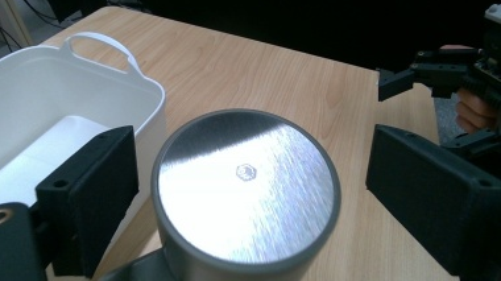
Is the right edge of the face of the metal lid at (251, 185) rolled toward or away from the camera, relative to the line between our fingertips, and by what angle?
3 degrees away

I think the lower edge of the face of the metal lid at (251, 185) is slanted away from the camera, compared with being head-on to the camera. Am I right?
no

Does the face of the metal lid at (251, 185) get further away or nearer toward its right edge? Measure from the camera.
further away

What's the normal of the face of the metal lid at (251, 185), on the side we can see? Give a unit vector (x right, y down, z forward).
x=0.12, y=-0.65, z=-0.75

